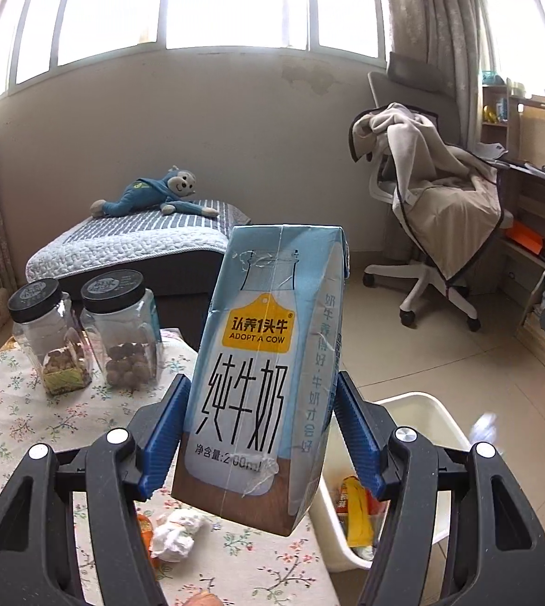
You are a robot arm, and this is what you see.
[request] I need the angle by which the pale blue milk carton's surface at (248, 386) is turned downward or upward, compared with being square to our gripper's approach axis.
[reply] 36° upward
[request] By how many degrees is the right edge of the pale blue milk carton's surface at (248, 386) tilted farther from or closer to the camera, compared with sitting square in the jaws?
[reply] 17° closer to the camera
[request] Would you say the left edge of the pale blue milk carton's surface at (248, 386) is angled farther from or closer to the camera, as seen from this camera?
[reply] farther from the camera
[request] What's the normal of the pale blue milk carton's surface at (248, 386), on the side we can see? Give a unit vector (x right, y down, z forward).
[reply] (-0.25, -0.36, -0.90)
